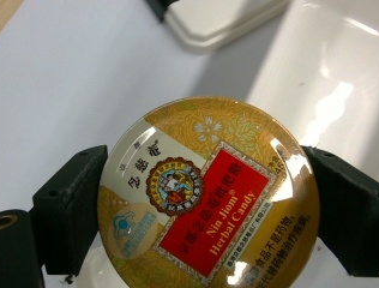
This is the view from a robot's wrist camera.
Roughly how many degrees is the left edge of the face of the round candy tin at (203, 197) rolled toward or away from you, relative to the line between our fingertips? away by 3 degrees
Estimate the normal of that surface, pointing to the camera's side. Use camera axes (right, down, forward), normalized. x=-0.02, y=-0.05, z=-1.00
